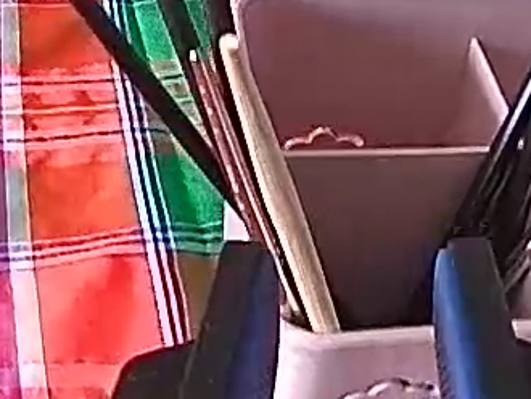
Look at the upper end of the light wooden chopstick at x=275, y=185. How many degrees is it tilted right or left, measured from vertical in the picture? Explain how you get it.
Ends: upper x=224, y=35; lower x=330, y=334
Result: left by 20°
